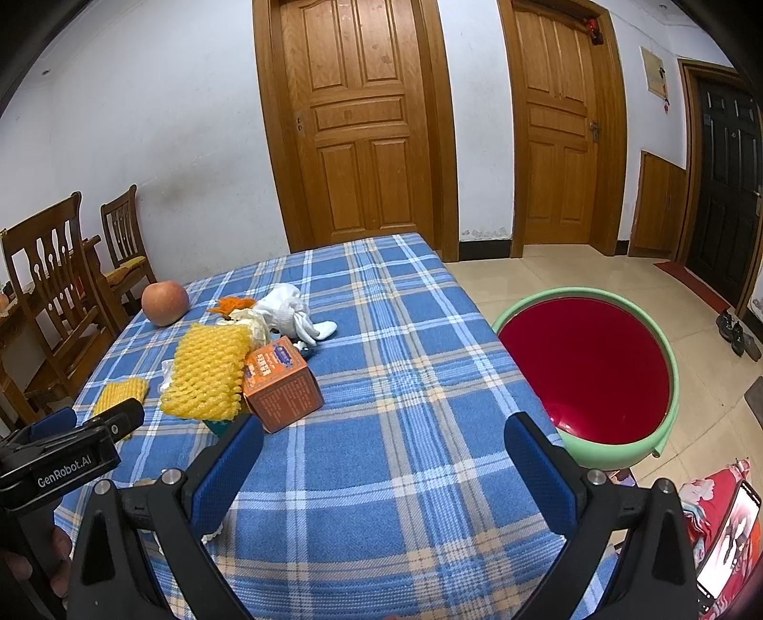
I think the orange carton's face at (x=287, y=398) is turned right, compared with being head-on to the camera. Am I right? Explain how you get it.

Normal (right, down, forward): [0.57, 0.38, -0.73]
Result: Yes

